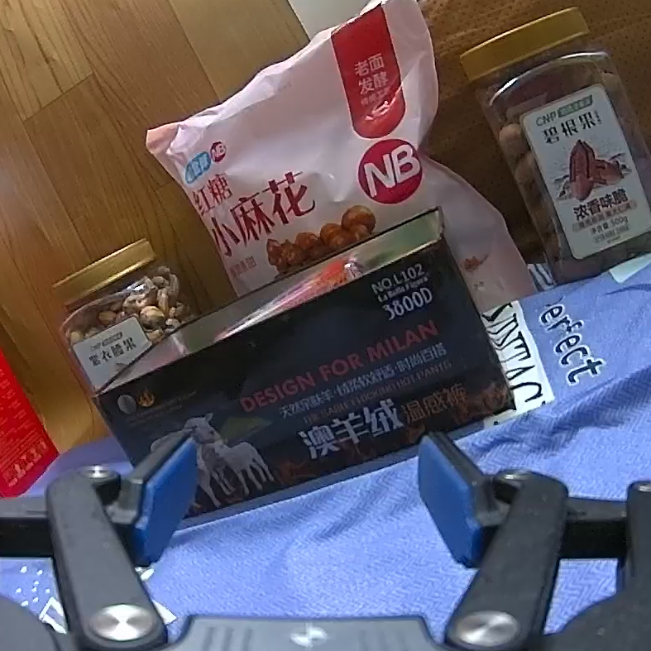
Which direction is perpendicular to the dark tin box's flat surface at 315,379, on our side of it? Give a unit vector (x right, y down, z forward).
x=-0.14, y=0.29, z=-0.95
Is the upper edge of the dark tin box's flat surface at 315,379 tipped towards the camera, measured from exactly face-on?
yes
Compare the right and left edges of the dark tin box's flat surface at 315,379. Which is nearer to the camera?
the right edge
